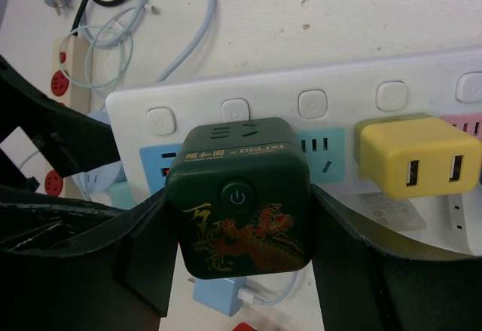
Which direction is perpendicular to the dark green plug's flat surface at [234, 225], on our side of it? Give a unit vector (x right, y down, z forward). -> x=-0.03, y=0.34, z=-0.94
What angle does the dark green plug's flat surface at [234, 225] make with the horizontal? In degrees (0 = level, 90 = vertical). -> 33 degrees.
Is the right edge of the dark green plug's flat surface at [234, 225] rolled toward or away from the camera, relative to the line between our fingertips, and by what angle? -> 0 degrees.
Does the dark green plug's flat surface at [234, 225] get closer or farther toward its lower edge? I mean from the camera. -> Farther.
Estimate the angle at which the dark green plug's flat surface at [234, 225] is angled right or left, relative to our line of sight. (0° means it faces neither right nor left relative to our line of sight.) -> 3 degrees left.
